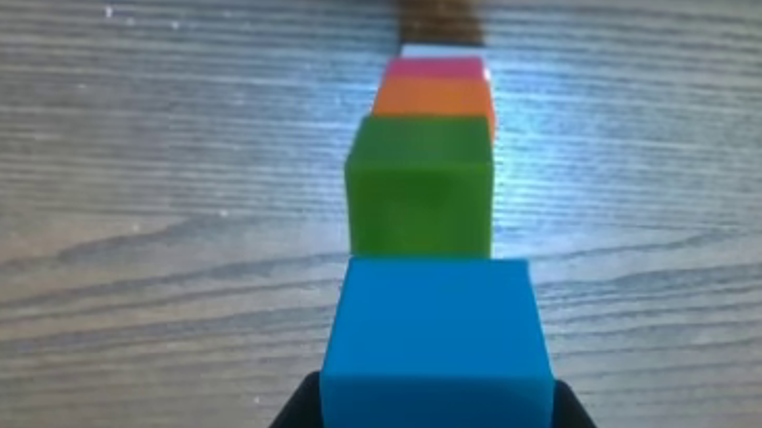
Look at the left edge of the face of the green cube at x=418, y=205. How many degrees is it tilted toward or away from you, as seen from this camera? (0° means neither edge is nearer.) 6 degrees away.
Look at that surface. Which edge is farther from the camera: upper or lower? Lower.
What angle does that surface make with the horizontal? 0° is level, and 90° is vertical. 7 degrees.
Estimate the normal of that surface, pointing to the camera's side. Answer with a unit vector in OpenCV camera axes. [-0.15, 0.33, -0.93]
